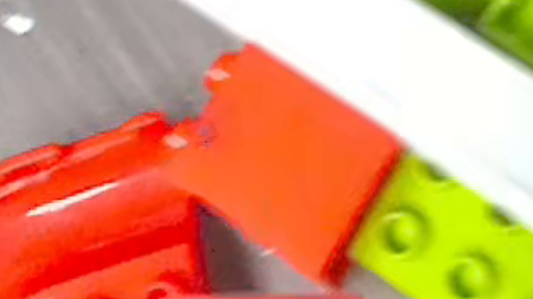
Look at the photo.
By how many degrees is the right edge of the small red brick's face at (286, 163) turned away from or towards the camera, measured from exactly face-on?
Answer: towards by 10°
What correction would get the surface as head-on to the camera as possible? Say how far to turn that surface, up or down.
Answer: turn it down by 9°
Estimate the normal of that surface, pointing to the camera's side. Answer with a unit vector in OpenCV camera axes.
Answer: (-0.19, -0.17, -0.97)
